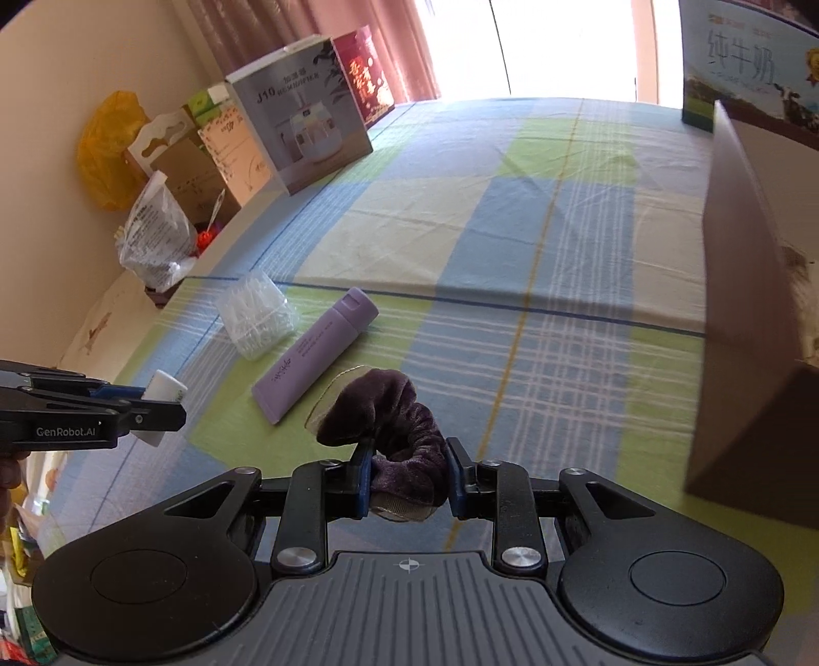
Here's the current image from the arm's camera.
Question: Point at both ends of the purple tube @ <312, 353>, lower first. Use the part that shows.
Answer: <258, 410> and <367, 296>

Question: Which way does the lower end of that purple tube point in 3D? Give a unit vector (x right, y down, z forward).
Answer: (-0.69, 0.71, -0.15)

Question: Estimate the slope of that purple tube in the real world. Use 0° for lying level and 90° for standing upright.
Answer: 8 deg.

